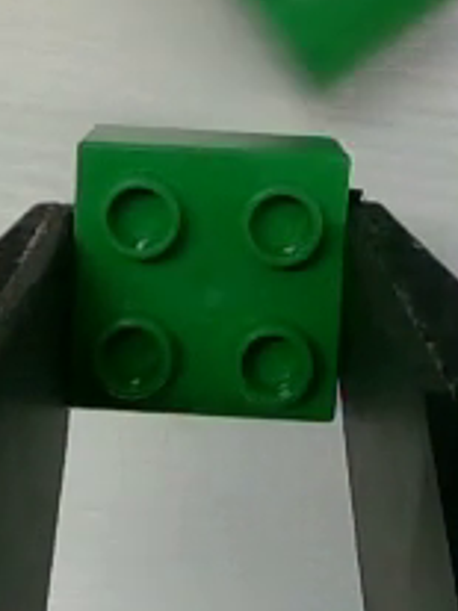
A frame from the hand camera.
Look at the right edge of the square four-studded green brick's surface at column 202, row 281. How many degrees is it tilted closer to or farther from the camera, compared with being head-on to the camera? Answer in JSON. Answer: {"direction": "farther", "degrees": 1}
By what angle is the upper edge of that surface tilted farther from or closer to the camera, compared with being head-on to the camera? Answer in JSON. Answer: {"direction": "closer", "degrees": 12}
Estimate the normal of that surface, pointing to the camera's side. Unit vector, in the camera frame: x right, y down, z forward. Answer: x=0.05, y=0.22, z=-0.97
